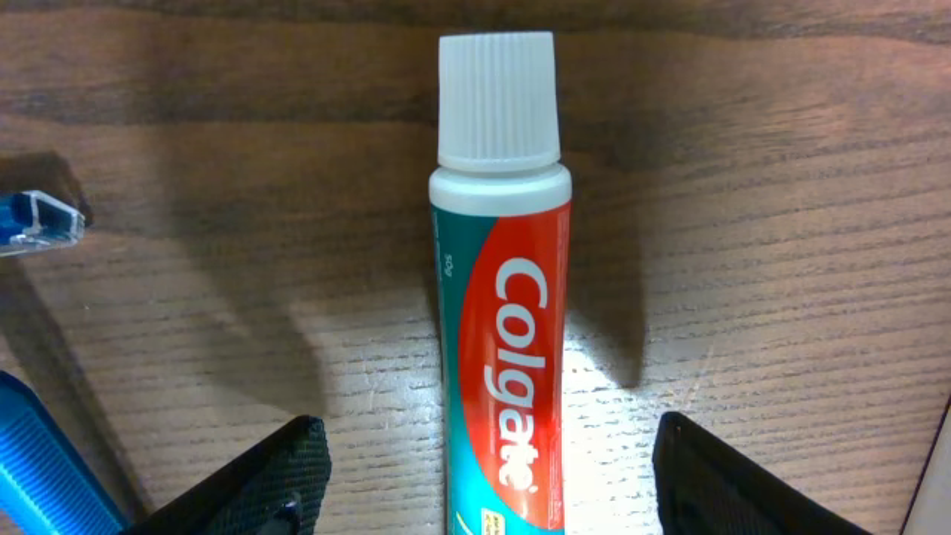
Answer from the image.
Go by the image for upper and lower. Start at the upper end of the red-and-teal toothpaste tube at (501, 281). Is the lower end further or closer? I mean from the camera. further
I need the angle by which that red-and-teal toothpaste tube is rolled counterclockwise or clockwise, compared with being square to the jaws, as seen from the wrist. 2 degrees CCW
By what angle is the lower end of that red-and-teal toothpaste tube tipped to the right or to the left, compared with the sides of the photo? 1 degree right
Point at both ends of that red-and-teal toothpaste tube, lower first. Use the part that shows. (504, 534) and (496, 34)
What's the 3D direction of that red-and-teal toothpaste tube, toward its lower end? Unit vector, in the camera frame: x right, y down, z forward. (0.03, 0.93, 0.36)
